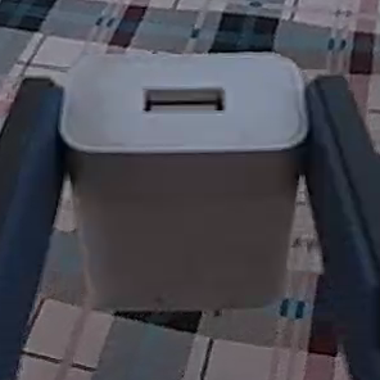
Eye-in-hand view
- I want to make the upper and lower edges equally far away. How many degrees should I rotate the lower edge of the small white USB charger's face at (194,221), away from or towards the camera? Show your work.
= Normal (right, down, forward): (0.01, 0.77, -0.64)
Result: Turn it towards the camera by 53°
